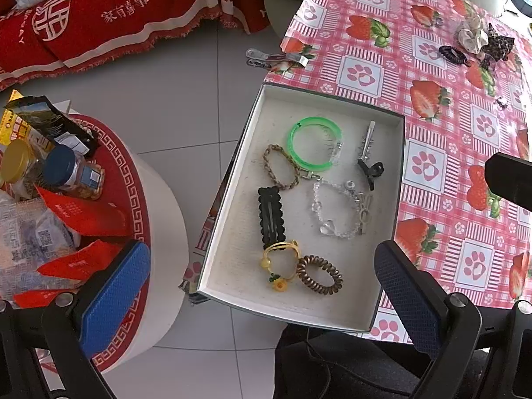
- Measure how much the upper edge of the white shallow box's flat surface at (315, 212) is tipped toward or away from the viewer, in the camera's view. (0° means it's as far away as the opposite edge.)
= 10° away.
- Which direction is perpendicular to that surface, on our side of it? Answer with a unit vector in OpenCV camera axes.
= (-0.06, -0.21, -0.98)
